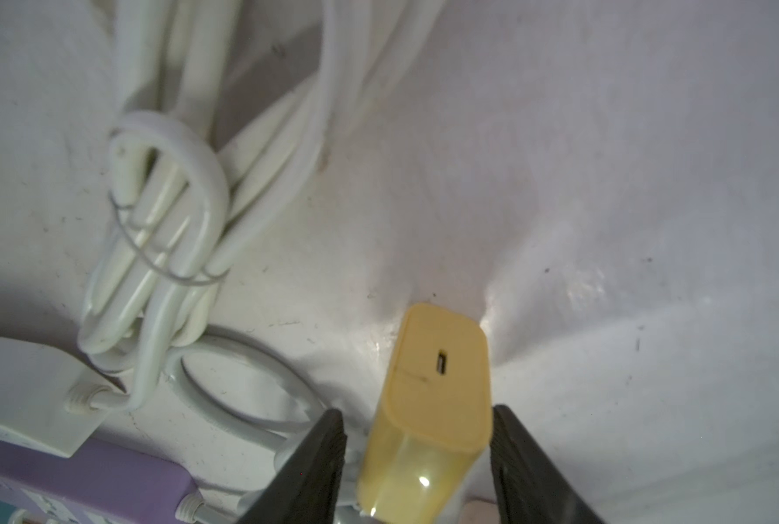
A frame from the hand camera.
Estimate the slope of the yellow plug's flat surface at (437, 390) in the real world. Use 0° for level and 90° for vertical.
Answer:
86°.
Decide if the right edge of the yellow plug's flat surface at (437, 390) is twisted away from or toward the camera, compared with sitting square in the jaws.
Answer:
Away from the camera.
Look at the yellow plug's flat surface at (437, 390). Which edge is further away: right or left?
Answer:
The right edge.
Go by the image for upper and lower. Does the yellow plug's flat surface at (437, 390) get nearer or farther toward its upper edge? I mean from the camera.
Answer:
Farther.
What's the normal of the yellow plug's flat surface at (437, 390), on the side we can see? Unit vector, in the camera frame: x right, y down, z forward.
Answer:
(0.20, -0.78, -0.60)
